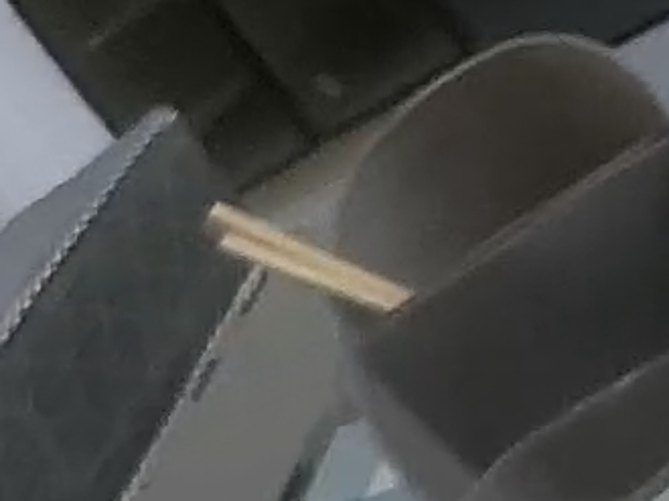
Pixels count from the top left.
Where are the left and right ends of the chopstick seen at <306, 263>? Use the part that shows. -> <205, 218> and <407, 306>
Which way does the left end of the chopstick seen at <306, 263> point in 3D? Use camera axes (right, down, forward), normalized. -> (-0.91, -0.39, -0.10)
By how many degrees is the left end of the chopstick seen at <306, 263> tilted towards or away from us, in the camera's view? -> towards us by 5°
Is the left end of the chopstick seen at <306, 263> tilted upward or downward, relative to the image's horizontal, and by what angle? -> upward by 24°
